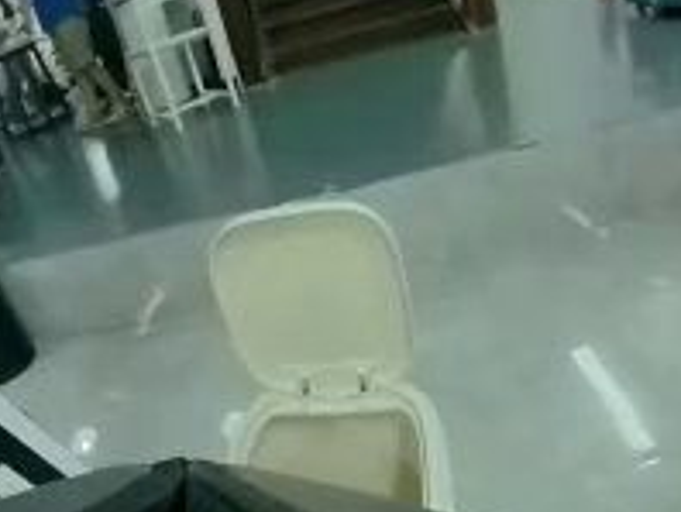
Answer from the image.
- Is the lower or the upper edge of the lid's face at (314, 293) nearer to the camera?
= The upper edge.
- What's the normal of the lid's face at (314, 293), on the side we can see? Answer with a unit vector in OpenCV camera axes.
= (-0.03, 0.58, -0.82)
